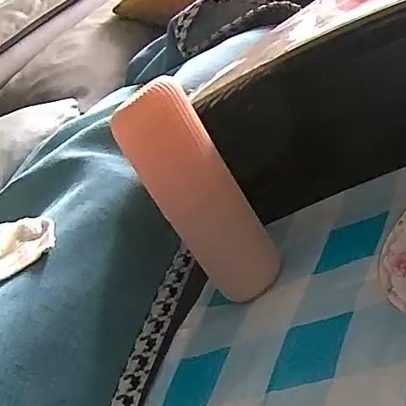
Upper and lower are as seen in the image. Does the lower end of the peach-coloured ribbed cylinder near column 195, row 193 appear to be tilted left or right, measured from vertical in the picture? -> Right.
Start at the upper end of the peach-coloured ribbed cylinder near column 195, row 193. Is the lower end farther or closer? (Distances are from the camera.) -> Farther.
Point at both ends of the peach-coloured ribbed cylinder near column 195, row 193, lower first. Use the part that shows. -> column 261, row 292 and column 136, row 92
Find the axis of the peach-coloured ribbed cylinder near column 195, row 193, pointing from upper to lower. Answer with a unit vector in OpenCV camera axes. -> (0.56, 0.78, 0.28)
